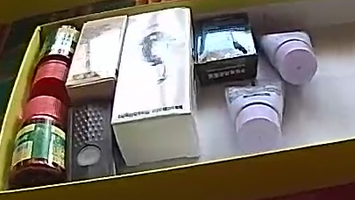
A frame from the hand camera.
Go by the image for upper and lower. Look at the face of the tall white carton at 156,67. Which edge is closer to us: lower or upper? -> the lower edge
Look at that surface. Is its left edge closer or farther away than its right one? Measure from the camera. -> farther away
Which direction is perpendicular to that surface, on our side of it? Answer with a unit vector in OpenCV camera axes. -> x=-0.15, y=-0.77, z=-0.62
